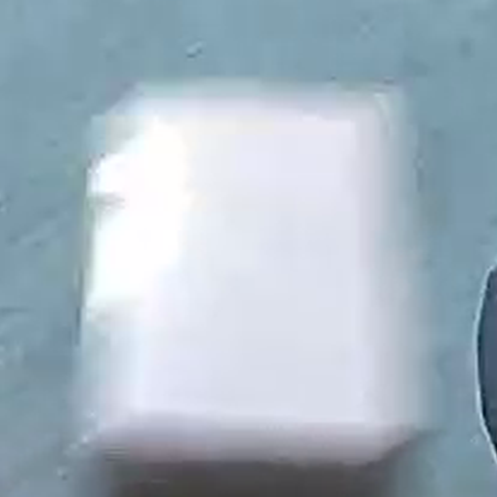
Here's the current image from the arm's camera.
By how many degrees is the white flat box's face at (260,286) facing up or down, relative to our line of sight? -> 29° up.
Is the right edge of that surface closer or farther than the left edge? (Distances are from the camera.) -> Farther.
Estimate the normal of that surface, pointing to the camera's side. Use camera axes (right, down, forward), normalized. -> (0.14, -0.50, -0.85)
